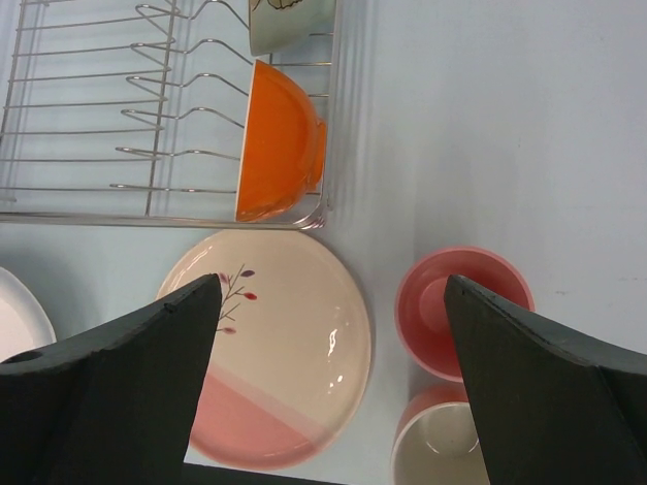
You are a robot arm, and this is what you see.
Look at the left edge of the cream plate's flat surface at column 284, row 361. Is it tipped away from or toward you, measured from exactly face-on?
Away from me

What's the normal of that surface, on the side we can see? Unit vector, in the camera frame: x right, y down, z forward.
x=-0.21, y=-0.14, z=-0.97

